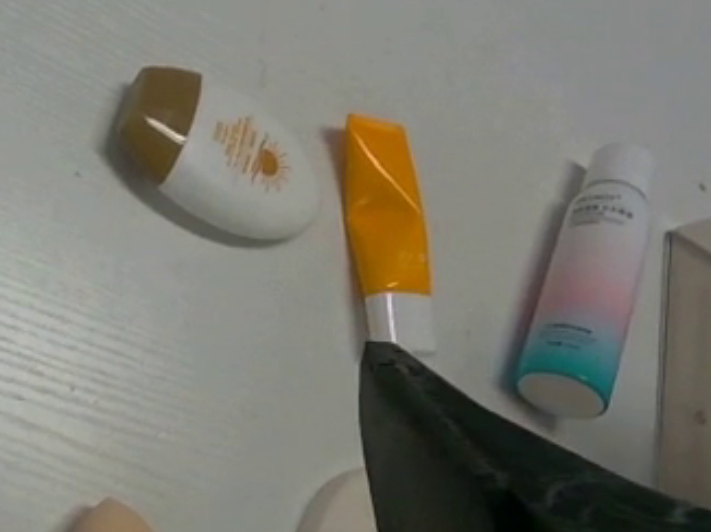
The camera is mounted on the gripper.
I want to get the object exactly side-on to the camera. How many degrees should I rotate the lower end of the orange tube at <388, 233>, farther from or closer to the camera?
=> Turn it 15 deg farther from the camera
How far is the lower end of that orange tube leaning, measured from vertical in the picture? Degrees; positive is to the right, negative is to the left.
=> 9
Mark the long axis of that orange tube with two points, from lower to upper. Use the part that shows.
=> <406, 354> and <370, 111>
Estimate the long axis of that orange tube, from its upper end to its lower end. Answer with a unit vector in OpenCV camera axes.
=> x=0.13, y=0.96, z=-0.23
